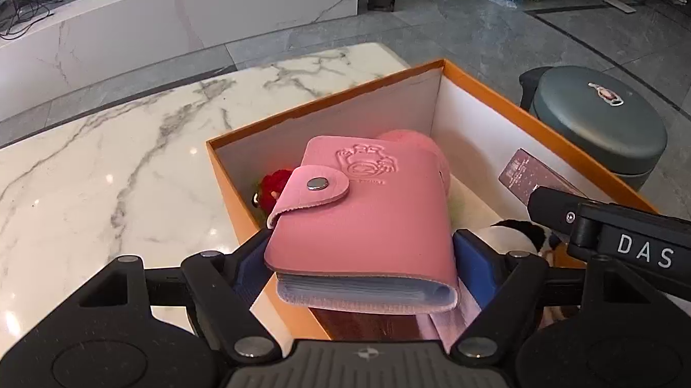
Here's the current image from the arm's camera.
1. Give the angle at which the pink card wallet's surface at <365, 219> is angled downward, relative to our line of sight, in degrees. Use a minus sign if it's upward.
-45
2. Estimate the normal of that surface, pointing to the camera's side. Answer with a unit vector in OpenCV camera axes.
(-0.01, -0.76, -0.65)
